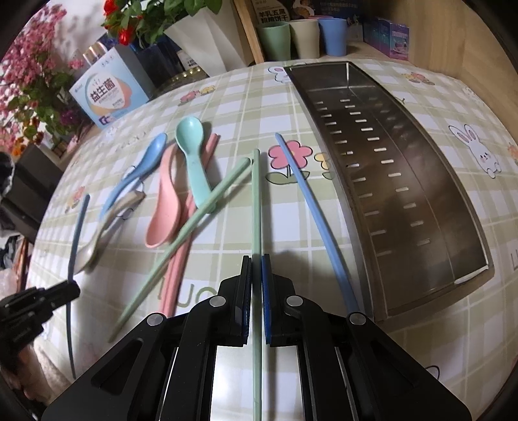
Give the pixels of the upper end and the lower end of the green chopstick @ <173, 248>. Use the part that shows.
<248, 157> and <110, 343>
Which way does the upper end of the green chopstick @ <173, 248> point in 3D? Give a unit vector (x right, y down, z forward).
x=0.62, y=-0.77, z=0.17
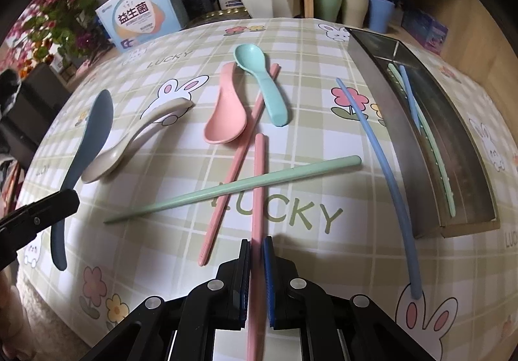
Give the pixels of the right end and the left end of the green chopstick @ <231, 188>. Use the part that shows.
<361, 159> and <104, 221>
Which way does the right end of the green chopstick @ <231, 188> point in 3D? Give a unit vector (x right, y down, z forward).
x=0.97, y=-0.23, z=-0.04
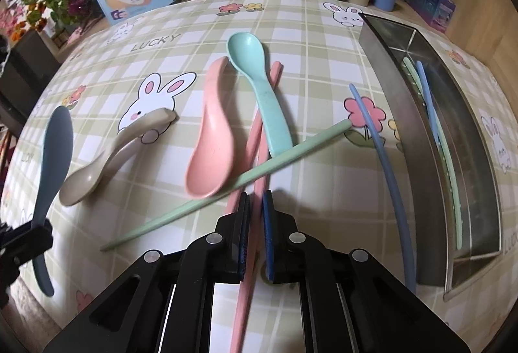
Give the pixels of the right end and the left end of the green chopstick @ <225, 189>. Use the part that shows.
<351, 122> and <100, 249>
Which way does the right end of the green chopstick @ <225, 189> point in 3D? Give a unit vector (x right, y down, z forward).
x=0.88, y=-0.47, z=0.05
